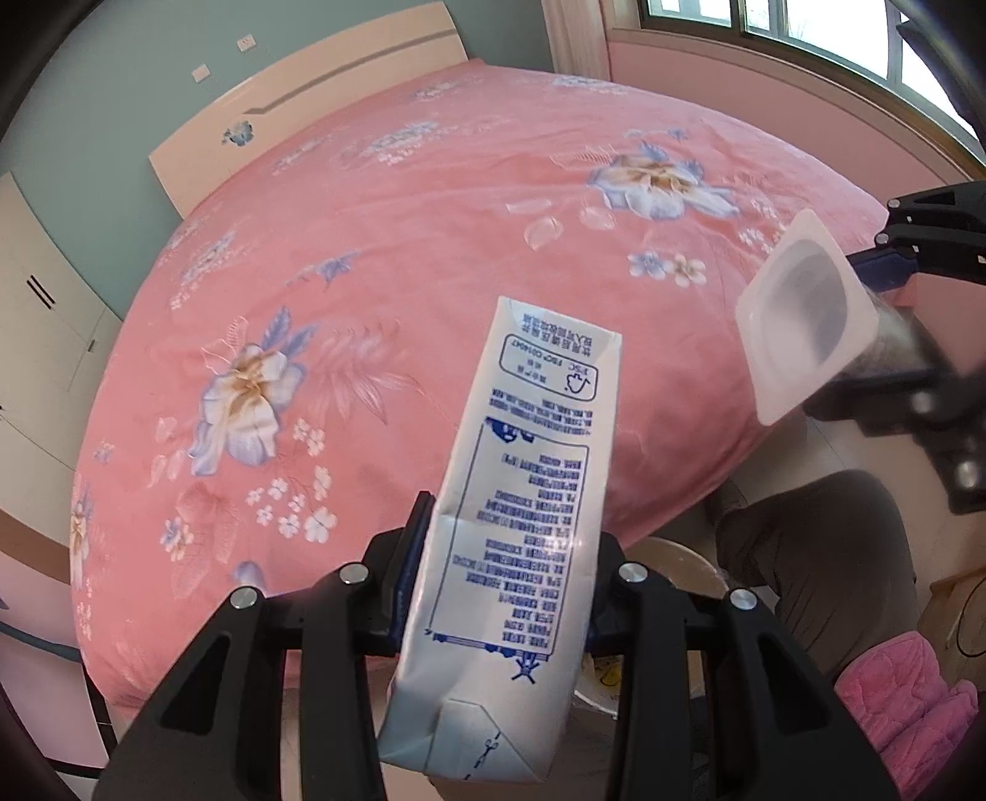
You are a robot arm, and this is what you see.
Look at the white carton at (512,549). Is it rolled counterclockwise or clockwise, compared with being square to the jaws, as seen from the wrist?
clockwise
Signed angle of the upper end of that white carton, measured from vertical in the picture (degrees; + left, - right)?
-13
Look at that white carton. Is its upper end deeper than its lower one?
yes
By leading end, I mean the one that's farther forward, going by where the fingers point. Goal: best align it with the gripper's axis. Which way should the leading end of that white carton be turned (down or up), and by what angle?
turn it 46° down
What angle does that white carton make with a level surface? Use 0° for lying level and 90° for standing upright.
1°
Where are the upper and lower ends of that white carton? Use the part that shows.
(560,307) and (452,781)
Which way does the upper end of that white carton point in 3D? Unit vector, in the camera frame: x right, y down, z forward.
x=0.23, y=-0.84, z=0.49
